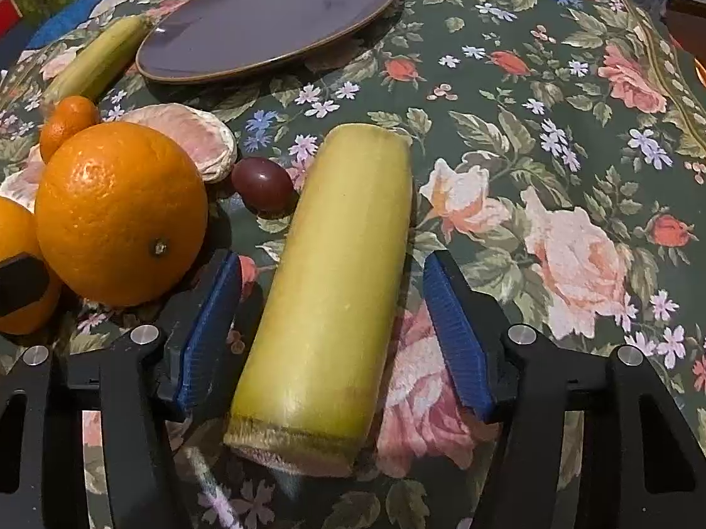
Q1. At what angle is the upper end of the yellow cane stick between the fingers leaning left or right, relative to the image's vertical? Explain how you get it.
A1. Ends: upper (366, 123); lower (291, 473)
Result: 12 deg right.

